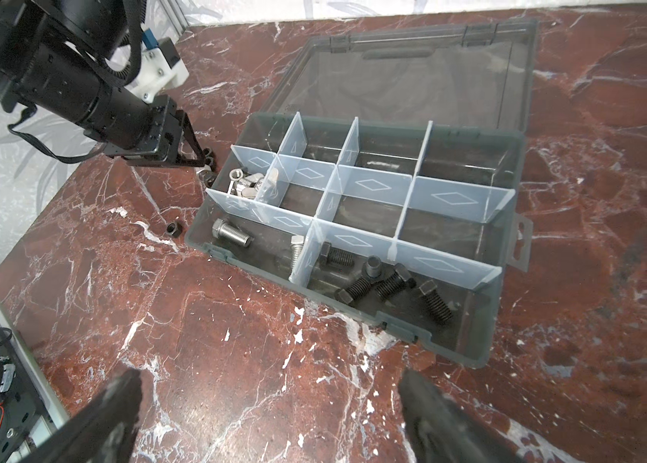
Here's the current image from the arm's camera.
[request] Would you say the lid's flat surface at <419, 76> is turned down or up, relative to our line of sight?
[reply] Up.
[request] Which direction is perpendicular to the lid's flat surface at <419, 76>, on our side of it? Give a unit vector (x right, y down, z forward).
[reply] [-0.16, -0.42, -0.89]
